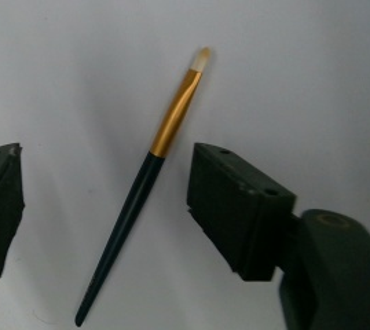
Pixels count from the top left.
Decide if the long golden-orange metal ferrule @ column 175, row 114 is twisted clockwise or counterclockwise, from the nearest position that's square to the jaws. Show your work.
Ends: lower column 155, row 155; upper column 196, row 70
Axis, upper to lower (right, down, forward): [-0.44, 0.88, 0.21]
Fingers: [-0.30, -0.30, 0.91]
Result: Clockwise
